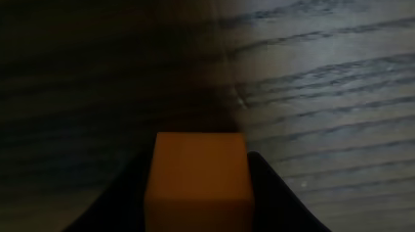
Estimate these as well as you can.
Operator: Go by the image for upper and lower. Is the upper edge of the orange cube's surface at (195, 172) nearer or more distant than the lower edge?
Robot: more distant
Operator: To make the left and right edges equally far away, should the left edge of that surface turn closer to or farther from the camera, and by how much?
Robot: turn it 1° farther from the camera
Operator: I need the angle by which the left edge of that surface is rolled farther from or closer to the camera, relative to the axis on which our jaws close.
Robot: 2° closer to the camera
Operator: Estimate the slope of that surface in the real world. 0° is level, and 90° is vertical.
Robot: 84°
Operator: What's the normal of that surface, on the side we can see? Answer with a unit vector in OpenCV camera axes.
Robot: [0.04, -0.80, -0.60]
